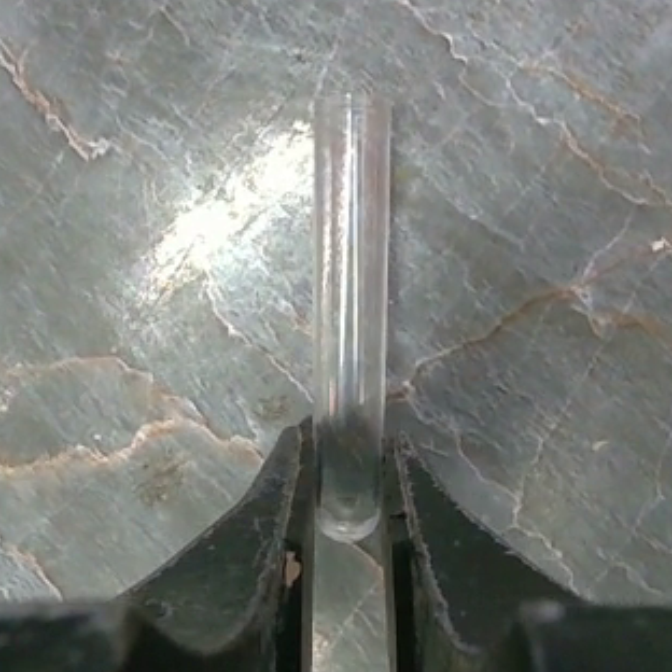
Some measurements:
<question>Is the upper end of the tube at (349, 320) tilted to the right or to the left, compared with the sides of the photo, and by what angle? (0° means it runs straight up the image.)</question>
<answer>1 degree right</answer>
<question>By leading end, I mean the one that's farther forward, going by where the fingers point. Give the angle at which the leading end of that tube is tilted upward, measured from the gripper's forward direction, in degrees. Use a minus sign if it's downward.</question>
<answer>45</answer>
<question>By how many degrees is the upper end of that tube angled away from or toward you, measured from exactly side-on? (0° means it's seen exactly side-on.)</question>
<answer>4 degrees toward</answer>
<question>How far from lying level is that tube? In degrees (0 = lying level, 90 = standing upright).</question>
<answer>1 degree</answer>
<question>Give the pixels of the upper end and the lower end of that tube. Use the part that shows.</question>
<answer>(355, 95) and (344, 541)</answer>
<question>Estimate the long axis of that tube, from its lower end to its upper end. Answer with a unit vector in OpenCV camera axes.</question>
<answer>[0.02, -1.00, -0.09]</answer>
